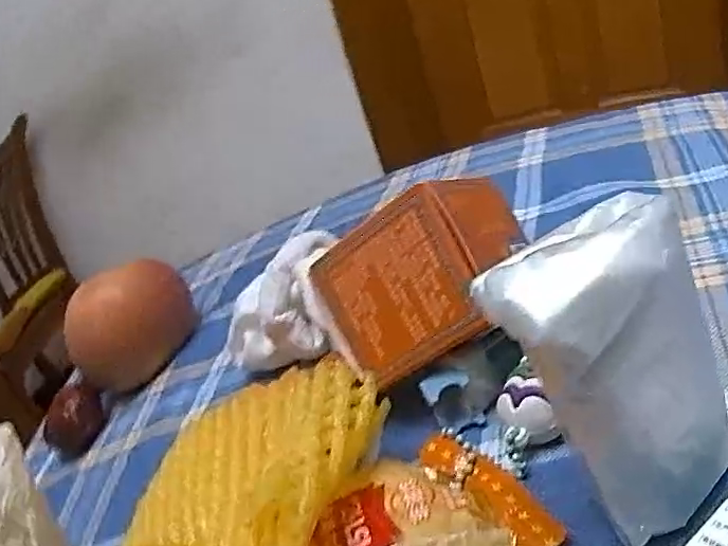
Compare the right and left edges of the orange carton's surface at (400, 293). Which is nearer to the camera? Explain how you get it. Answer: Normal (right, down, forward): (-0.58, 0.13, -0.80)
Result: right
